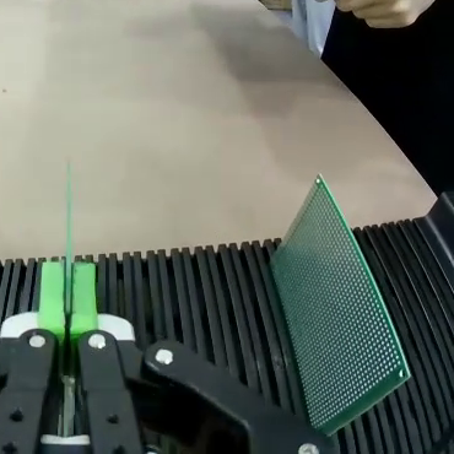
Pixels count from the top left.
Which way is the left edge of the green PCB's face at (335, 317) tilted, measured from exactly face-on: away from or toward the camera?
Away.
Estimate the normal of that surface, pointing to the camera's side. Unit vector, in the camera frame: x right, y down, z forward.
x=-0.93, y=-0.07, z=-0.36
